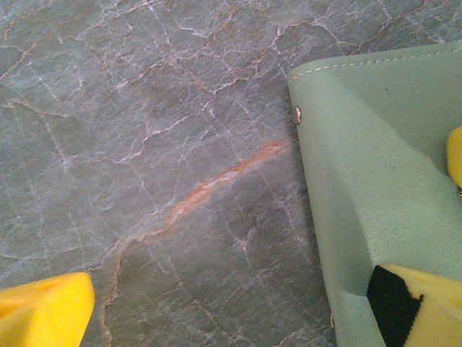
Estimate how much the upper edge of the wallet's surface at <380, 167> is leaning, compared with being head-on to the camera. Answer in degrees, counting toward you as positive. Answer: -9
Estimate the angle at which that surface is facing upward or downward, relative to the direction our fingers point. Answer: 33 deg up
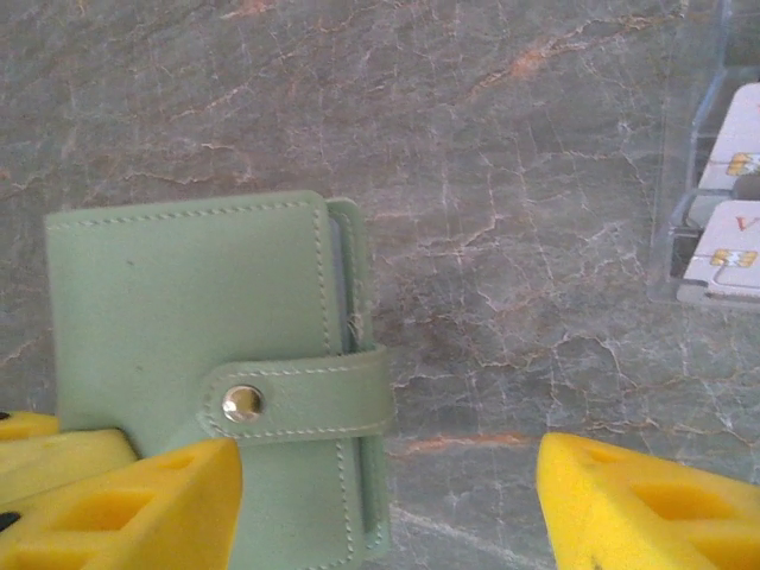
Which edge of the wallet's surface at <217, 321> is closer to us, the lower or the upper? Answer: upper
